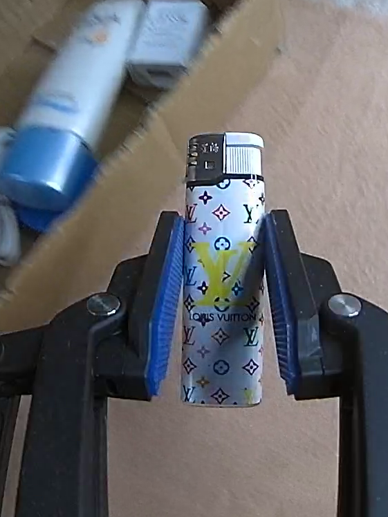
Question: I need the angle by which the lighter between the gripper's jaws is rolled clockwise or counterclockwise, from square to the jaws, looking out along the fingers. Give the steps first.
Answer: Ends: upper <228, 132>; lower <215, 407>
Axis, lower to upper (right, down, forward): (0.05, -1.00, -0.05)
Fingers: (0.06, -0.56, 0.83)
Result: Clockwise by 3 degrees

